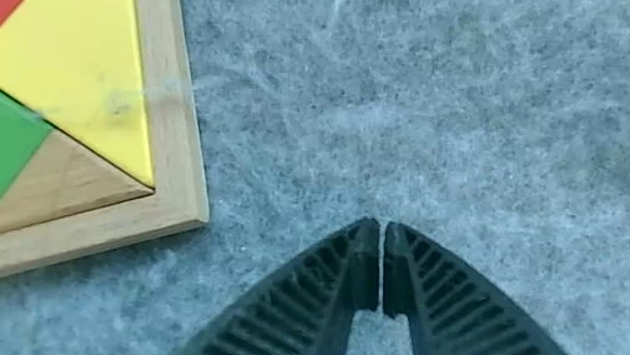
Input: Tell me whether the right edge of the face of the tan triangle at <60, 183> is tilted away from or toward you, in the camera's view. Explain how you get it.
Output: Normal (right, down, forward): (-0.23, -0.19, -0.95)
Result: Toward
